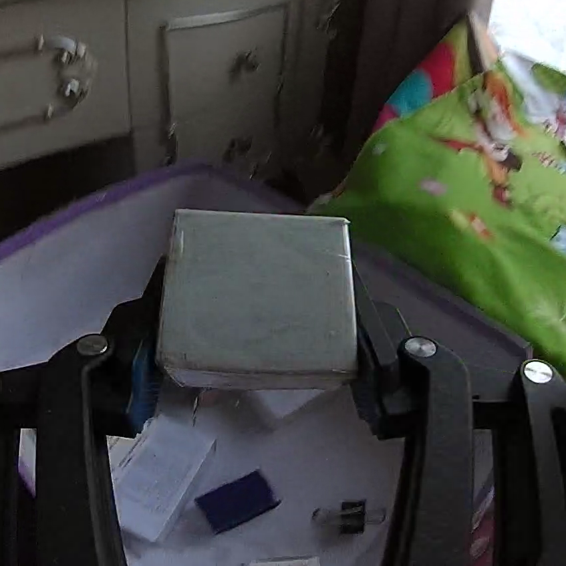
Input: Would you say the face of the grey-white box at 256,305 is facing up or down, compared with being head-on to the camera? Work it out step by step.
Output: Normal (right, down, forward): [0.06, -0.40, -0.91]
Result: up
